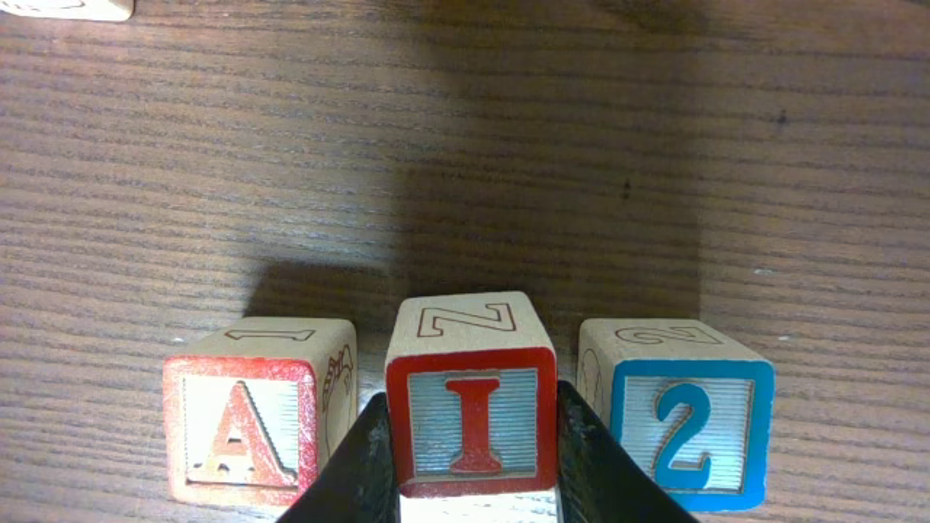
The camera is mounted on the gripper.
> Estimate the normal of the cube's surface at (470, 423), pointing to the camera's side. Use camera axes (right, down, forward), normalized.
[0.04, 0.17, -0.98]
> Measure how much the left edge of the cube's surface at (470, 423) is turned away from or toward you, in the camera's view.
3 degrees toward
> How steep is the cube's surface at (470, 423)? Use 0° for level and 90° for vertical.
4 degrees
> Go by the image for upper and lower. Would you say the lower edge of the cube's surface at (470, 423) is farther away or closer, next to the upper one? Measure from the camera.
farther away
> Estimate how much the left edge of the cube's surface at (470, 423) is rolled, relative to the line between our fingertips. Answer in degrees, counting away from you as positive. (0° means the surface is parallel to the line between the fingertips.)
-2
